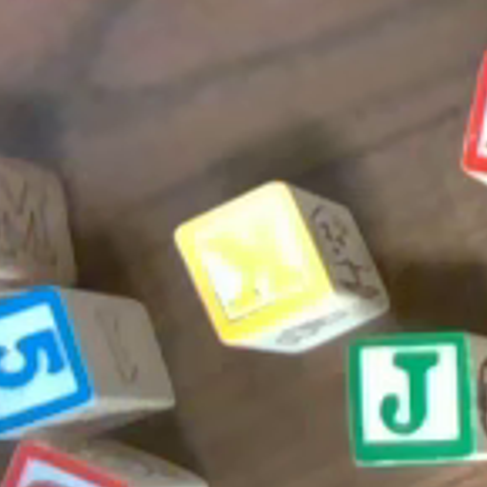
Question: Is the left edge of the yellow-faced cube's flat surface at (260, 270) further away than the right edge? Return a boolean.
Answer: True

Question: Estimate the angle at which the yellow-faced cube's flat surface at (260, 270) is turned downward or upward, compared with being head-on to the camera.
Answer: Upward by 6 degrees

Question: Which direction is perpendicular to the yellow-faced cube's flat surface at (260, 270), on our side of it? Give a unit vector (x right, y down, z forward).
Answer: x=-0.52, y=-0.11, z=-0.85

